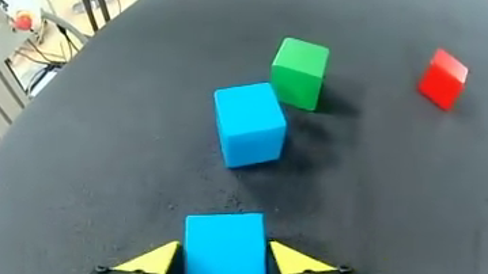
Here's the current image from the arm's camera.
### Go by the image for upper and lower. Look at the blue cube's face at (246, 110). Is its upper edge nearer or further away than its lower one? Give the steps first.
Normal (right, down, forward): [0.01, -0.56, -0.83]
Result: further away

